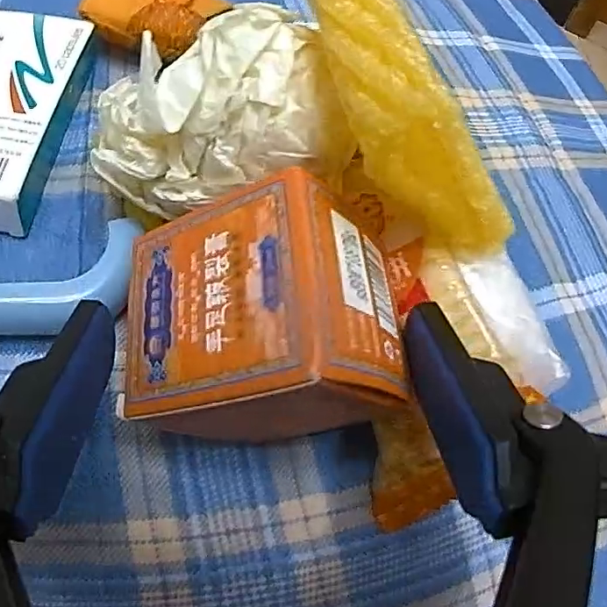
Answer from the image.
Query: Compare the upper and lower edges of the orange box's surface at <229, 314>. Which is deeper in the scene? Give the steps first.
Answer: Normal (right, down, forward): (-0.51, -0.29, -0.81)
Result: upper
